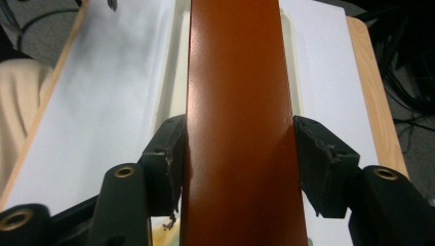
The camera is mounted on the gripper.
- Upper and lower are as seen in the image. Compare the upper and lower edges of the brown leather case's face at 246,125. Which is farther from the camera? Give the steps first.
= Normal (right, down, forward): [0.01, -0.29, -0.96]
Result: The upper edge.
